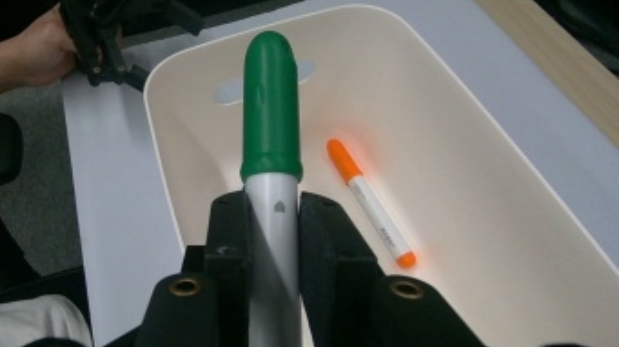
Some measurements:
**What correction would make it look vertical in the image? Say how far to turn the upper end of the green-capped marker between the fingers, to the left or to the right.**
turn it 1° right

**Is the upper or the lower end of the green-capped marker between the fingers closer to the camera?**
lower

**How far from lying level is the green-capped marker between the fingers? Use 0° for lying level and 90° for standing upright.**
10°

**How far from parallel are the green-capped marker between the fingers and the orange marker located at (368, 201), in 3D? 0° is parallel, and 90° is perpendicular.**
26°

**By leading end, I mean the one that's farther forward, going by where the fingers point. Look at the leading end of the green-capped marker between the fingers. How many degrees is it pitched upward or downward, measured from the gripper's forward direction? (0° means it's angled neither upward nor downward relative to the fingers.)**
54° up

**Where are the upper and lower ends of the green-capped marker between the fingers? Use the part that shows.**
(271, 31) and (272, 180)

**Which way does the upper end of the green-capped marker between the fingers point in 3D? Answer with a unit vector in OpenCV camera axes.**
(-0.04, -0.93, 0.36)

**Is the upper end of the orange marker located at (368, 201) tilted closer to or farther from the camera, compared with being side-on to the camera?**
farther

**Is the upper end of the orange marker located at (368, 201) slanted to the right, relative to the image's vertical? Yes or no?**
no

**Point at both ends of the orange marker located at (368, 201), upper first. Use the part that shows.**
(329, 140) and (410, 266)

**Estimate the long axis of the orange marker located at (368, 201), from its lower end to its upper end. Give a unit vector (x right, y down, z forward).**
(-0.45, -0.78, 0.43)

